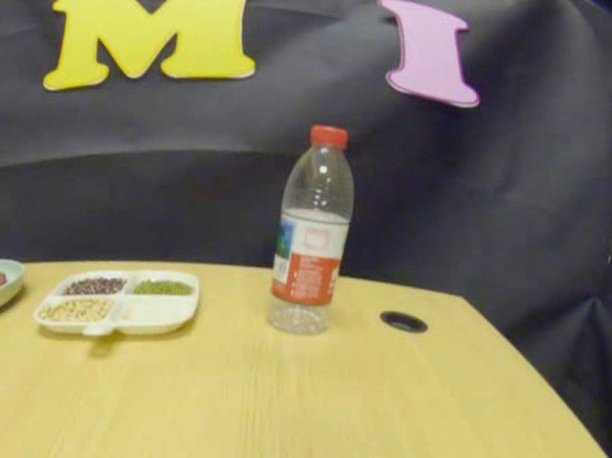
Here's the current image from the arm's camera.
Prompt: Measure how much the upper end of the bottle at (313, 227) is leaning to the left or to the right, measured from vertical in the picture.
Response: Right by 9 deg.

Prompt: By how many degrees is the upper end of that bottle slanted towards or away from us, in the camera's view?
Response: Towards by 5 deg.

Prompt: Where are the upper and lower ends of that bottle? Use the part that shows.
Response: (328, 126) and (295, 333)

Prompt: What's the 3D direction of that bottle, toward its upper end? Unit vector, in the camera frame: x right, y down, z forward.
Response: x=0.14, y=-0.99, z=-0.08

